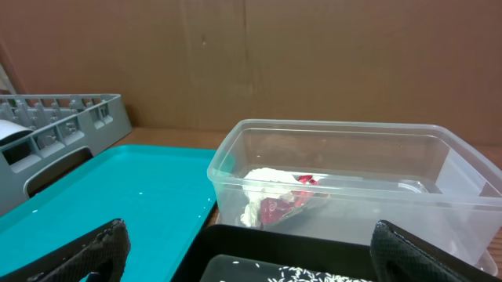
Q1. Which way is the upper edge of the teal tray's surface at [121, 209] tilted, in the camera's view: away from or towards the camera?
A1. away from the camera

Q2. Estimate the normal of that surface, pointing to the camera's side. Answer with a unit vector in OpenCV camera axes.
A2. x=-0.04, y=-0.90, z=-0.43

